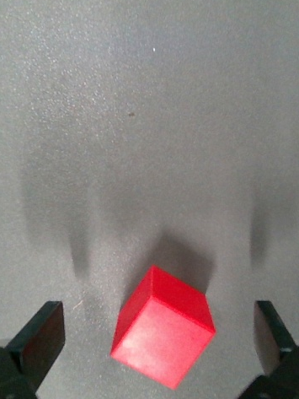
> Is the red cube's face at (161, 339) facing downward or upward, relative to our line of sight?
down
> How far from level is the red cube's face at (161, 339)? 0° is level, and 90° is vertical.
2 degrees
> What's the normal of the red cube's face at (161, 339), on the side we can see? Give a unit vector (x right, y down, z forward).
x=-0.06, y=0.10, z=-0.99
